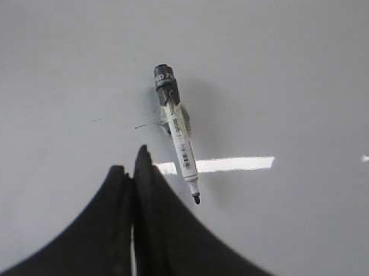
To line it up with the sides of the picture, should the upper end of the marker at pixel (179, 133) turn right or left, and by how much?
turn it 15 degrees right
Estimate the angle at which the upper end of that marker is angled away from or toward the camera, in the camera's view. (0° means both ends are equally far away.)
2 degrees away
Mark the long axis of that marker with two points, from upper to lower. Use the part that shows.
(160, 65) and (198, 204)
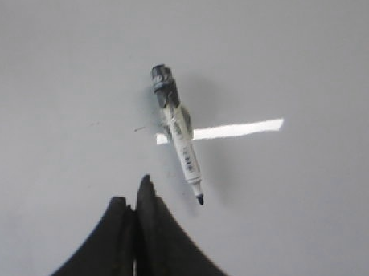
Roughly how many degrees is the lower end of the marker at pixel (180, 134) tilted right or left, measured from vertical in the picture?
17 degrees right
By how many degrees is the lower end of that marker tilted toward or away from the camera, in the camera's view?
5 degrees away
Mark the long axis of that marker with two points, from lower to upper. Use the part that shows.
(201, 204) and (159, 65)
